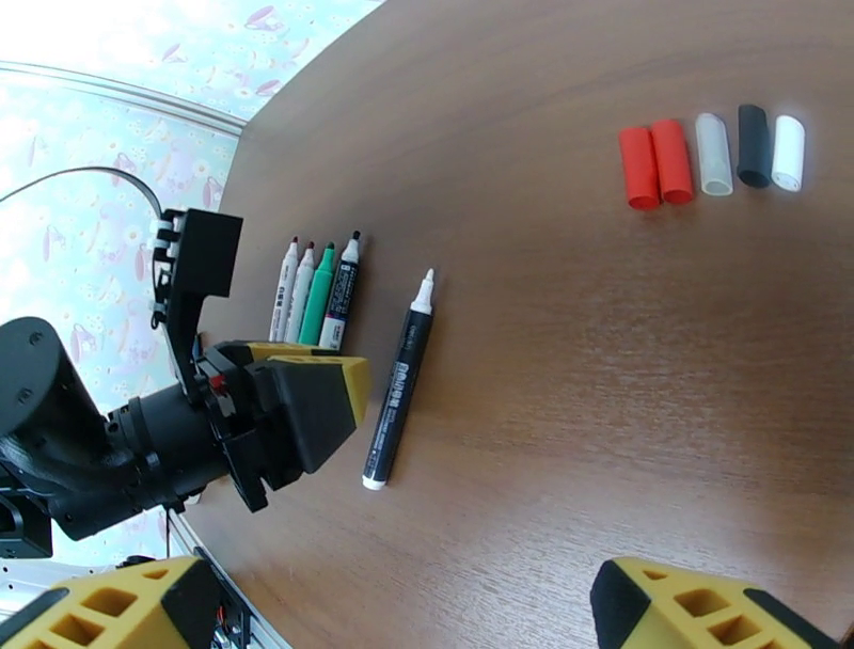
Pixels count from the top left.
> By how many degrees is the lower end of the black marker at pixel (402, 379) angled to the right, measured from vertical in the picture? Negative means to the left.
-15
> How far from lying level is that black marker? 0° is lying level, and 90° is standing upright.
0°
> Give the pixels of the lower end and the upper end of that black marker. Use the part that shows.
(372, 489) and (432, 269)
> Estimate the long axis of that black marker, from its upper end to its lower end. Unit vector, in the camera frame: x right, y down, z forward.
x=-0.26, y=0.96, z=0.00
